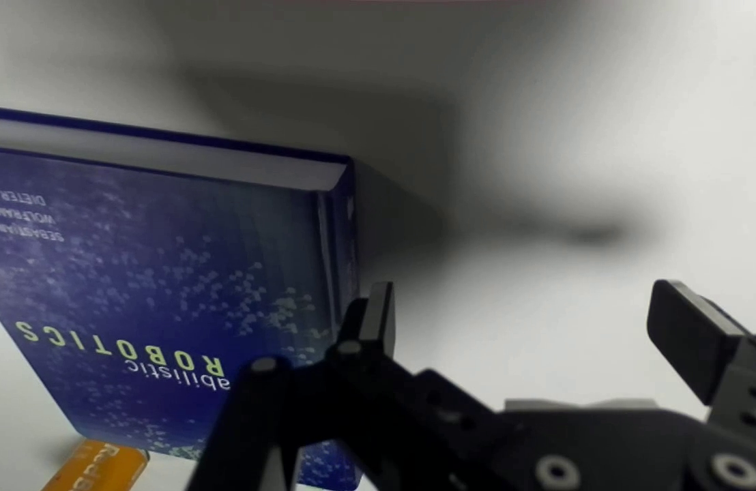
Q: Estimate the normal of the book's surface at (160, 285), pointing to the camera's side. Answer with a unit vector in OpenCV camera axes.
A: (-0.27, 0.57, -0.78)
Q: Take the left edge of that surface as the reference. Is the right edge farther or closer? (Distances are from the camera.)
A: Closer.
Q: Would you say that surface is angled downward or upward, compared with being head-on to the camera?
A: Down.
